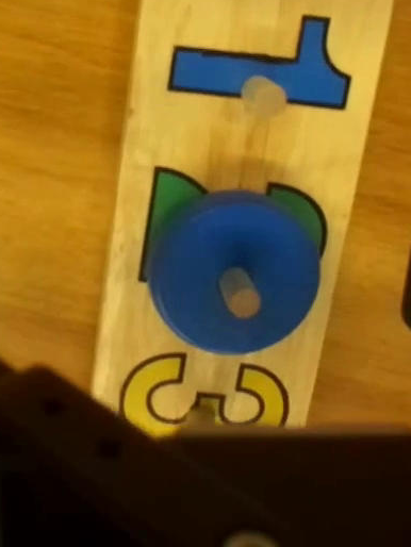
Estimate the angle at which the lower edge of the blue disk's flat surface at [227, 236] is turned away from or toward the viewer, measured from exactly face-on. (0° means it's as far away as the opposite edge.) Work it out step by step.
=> Normal (right, down, forward): [0.09, 0.33, -0.94]
Result: Away by 17 degrees.
